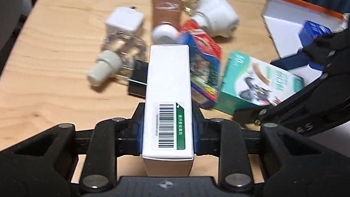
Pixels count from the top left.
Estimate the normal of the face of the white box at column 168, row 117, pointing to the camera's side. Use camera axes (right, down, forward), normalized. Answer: (-0.01, -0.58, -0.81)
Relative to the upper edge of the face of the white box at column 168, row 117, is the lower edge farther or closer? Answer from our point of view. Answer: Closer
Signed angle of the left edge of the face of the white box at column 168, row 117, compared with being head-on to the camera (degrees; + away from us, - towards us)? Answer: 2
